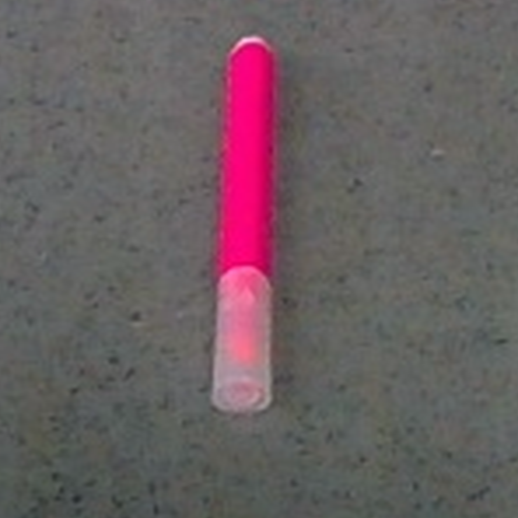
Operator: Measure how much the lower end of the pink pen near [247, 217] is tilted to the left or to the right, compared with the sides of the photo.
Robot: 2° left
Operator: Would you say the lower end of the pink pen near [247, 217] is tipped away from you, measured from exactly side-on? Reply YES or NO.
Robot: NO
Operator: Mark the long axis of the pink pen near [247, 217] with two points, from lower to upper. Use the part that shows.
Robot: [239, 412] and [255, 36]
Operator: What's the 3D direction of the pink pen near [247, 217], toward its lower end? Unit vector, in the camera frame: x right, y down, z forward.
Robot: x=-0.03, y=0.78, z=-0.62
